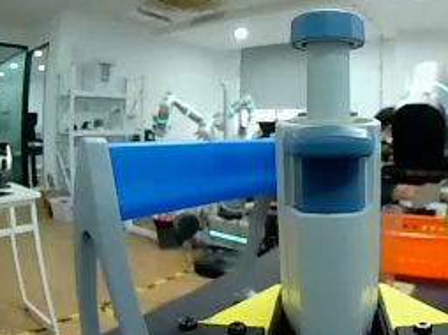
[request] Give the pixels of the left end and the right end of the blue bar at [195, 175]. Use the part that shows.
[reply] [114, 185] and [277, 164]
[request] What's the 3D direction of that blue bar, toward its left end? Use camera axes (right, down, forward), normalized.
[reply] [-0.70, 0.08, -0.71]
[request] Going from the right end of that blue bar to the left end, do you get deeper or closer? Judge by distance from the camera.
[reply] closer
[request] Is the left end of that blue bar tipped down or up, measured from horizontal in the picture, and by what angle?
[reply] 7° down
